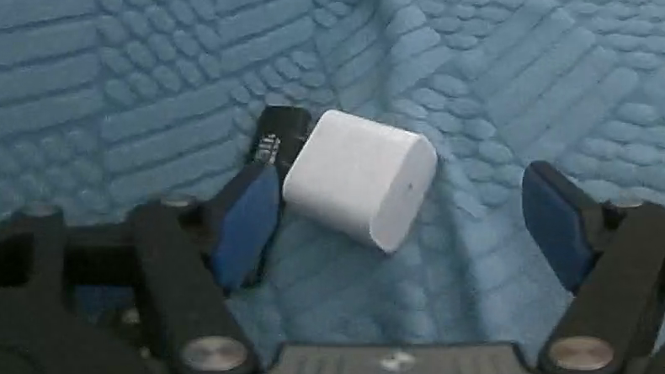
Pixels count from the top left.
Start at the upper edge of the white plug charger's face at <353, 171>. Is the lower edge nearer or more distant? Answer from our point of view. nearer
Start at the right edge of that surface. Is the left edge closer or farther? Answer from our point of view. farther
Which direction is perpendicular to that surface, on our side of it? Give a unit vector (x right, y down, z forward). (-0.32, -0.27, -0.91)
